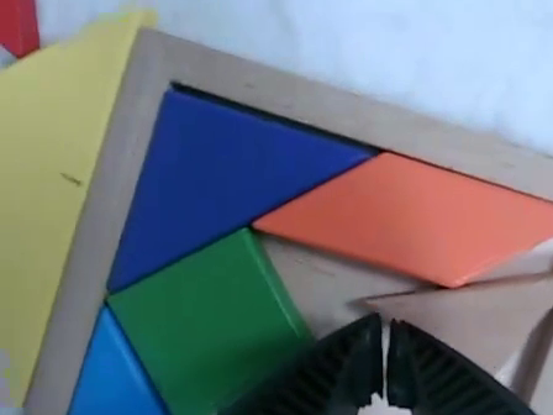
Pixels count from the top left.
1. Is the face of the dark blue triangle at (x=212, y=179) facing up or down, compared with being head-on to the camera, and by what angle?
4° up.
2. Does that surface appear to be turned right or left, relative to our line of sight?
Left.
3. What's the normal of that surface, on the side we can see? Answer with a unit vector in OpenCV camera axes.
x=-0.22, y=-0.01, z=-0.97
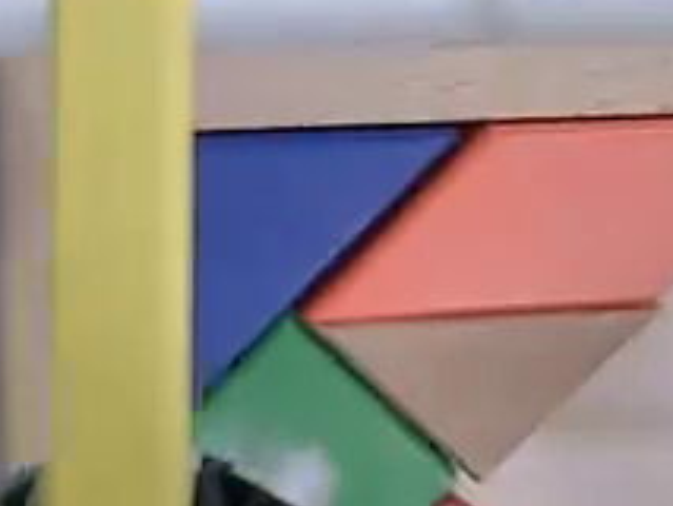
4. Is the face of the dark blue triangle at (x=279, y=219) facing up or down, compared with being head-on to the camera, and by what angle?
8° down.
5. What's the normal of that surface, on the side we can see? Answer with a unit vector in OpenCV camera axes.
x=0.28, y=0.16, z=-0.95
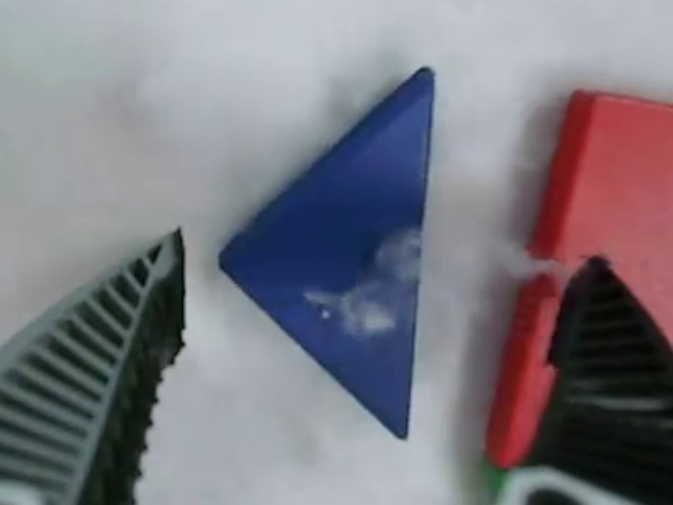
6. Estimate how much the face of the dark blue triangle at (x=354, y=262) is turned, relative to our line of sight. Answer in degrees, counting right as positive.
10
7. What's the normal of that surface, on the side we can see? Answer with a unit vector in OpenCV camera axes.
x=0.15, y=0.33, z=-0.93
